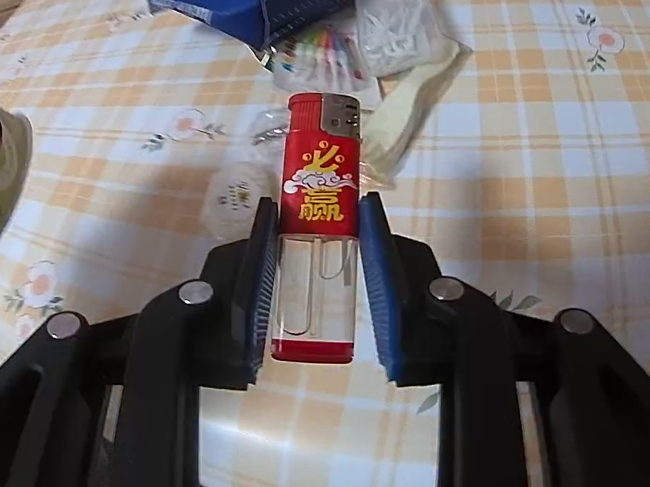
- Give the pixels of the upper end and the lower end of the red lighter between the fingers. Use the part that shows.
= 328,94 and 309,362
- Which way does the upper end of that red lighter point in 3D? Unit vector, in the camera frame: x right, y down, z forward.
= (0.06, -0.98, 0.19)
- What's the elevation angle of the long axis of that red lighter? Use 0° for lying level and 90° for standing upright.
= 11 deg
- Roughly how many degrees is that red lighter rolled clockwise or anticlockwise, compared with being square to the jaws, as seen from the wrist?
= 5 deg clockwise
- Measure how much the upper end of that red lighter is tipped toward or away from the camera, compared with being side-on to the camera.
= 14 deg away
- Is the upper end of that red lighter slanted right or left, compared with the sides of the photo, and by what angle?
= 4 deg right
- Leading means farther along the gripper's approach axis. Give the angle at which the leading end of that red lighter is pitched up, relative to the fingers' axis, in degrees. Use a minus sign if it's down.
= 46
